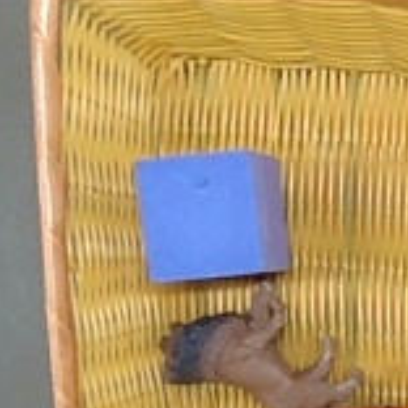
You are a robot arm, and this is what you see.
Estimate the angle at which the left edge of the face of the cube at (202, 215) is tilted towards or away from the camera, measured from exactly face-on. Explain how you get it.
Normal (right, down, forward): x=-0.28, y=-0.09, z=-0.96
Result: 16 degrees away
